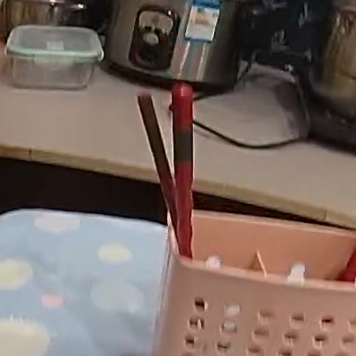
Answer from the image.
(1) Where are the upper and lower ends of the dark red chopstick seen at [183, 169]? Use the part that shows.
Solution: [181, 83] and [185, 256]
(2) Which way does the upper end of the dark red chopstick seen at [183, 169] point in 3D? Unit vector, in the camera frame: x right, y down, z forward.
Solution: [-0.03, -0.75, -0.66]
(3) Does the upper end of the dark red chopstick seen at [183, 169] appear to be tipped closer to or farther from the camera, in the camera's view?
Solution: Closer.
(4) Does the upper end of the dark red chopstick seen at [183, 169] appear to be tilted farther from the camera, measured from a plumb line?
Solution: No.
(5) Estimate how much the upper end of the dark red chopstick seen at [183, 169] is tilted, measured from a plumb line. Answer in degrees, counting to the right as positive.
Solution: -10
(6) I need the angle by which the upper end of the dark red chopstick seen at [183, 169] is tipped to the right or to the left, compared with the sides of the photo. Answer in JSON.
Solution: {"direction": "left", "degrees": 1}
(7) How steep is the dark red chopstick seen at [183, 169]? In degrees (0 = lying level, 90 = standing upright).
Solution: 70°.
